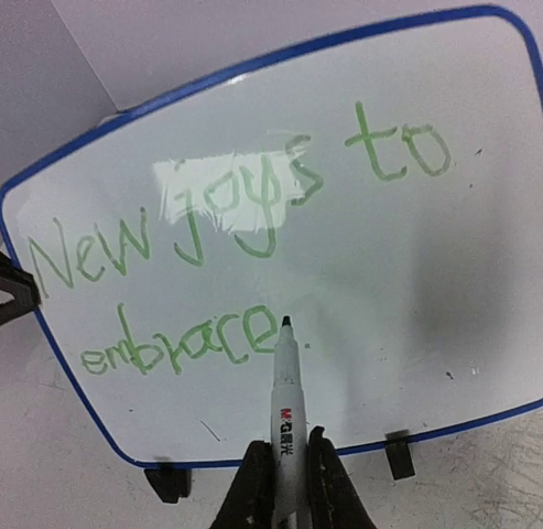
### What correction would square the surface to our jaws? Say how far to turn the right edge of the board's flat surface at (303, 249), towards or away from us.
turn it away from us by 7°

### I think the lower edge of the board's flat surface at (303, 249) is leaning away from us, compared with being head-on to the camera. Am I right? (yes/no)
yes

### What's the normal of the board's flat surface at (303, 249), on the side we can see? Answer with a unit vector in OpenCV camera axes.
x=-0.15, y=0.30, z=-0.94

